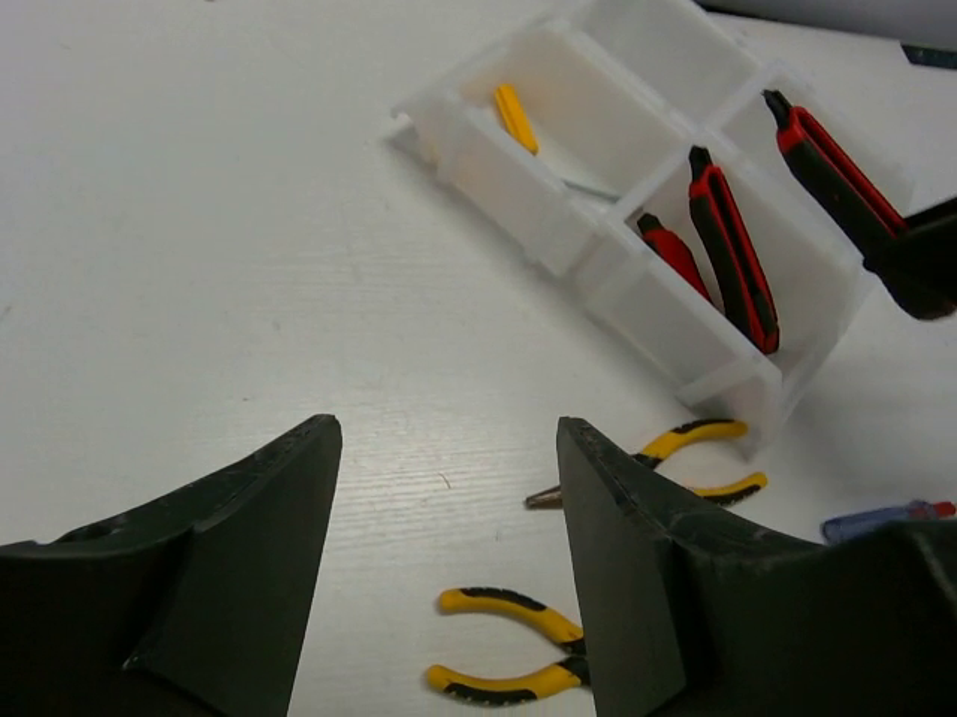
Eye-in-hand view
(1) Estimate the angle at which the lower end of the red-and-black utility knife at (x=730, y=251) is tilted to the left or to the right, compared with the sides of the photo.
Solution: to the right by 20 deg
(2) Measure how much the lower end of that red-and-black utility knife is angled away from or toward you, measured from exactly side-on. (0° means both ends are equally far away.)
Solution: away from me by 4 deg
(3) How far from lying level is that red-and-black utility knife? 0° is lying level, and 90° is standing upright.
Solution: 20 deg
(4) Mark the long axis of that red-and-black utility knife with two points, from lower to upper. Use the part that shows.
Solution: (x=768, y=354) and (x=691, y=148)
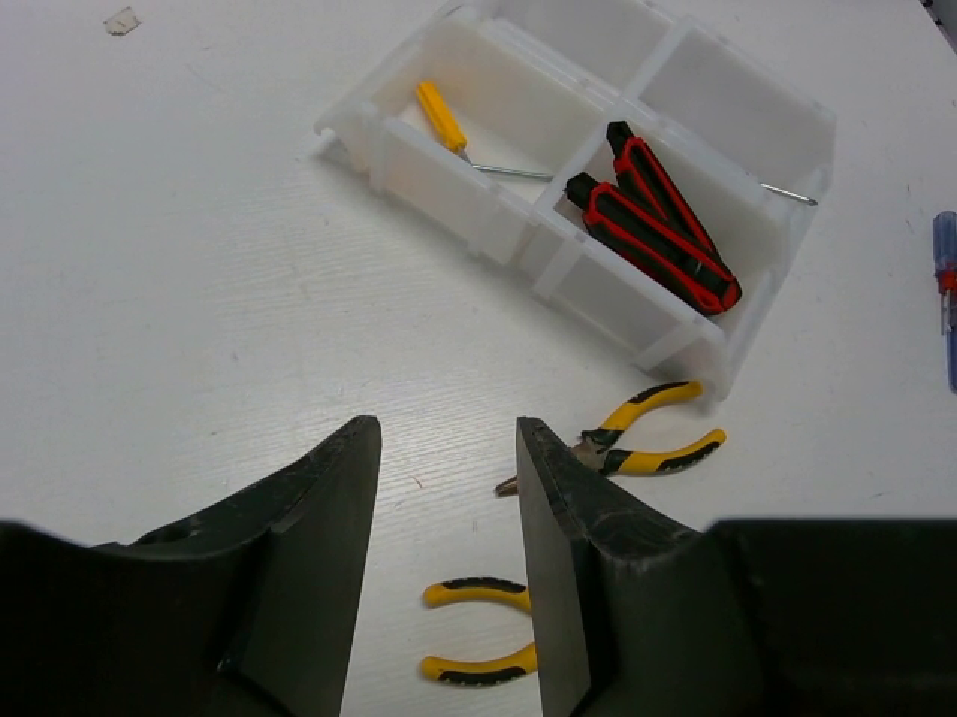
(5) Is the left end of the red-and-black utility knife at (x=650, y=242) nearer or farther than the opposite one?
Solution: nearer
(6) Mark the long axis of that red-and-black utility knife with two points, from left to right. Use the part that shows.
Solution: (x=567, y=183) and (x=735, y=303)
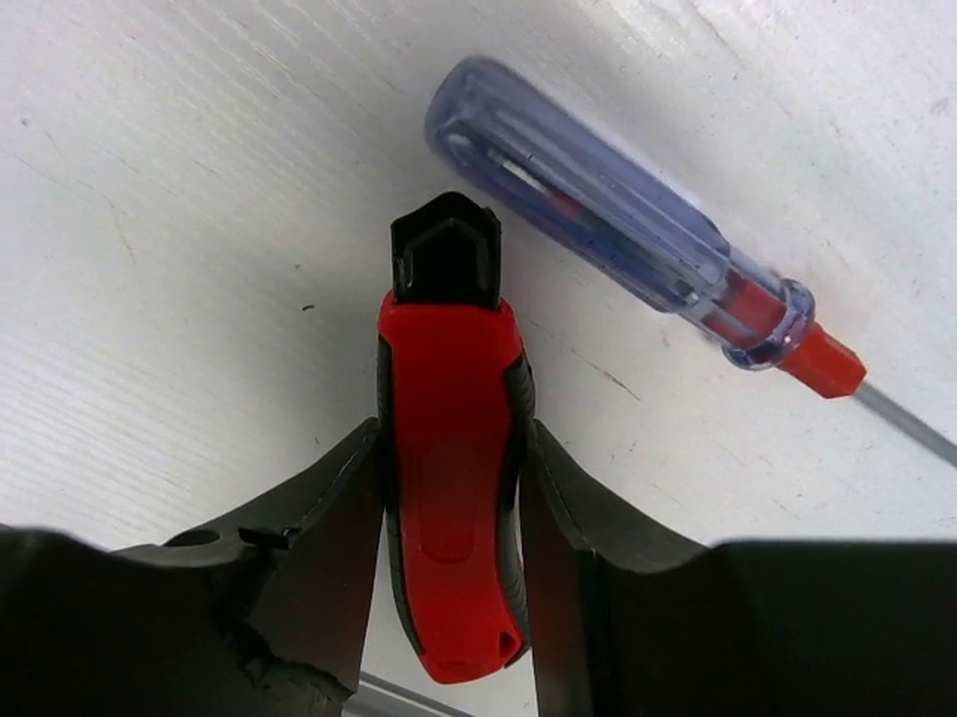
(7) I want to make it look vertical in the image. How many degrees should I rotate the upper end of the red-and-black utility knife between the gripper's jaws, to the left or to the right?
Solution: turn it to the right by 1 deg
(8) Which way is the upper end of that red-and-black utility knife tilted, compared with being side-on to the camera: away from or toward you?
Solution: toward me
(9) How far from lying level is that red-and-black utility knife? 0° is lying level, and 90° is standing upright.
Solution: 6 deg
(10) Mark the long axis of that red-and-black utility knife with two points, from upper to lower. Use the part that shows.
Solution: (x=447, y=193) and (x=457, y=683)
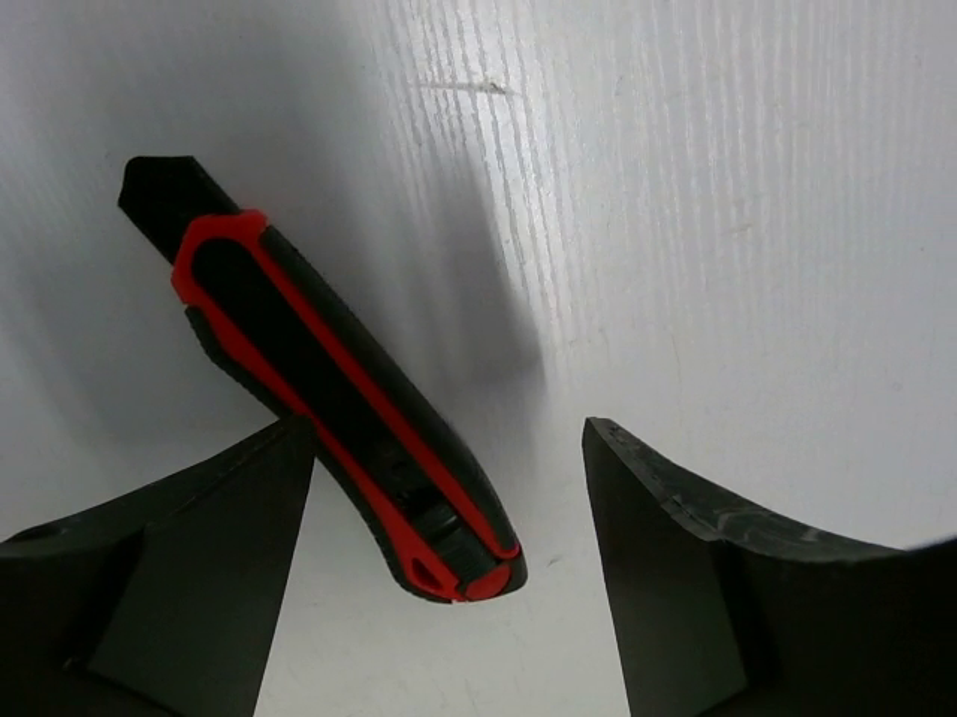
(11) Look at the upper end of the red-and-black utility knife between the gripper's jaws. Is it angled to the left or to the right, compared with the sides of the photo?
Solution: to the left
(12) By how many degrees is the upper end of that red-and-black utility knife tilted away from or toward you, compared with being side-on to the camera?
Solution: toward me by 21 deg
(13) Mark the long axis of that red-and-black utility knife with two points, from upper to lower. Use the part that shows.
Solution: (x=140, y=154) and (x=505, y=601)
